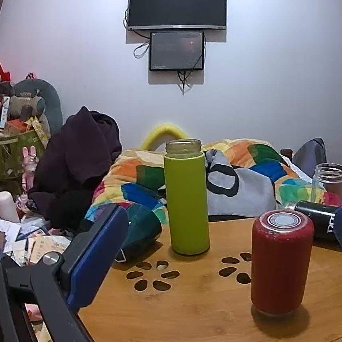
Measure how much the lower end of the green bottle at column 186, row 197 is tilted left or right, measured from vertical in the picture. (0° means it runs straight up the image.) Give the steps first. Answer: Ends: lower column 189, row 256; upper column 185, row 138
Result: Right by 2°.
